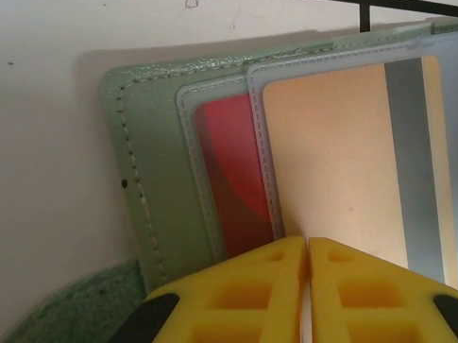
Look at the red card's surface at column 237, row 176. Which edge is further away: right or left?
the right edge
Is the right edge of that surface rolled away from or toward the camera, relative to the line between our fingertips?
away from the camera
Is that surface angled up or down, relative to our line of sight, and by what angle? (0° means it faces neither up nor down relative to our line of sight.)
down by 11 degrees
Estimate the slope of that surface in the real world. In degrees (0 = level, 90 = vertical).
7 degrees
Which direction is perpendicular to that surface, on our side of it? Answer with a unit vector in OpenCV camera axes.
x=0.23, y=0.18, z=-0.96
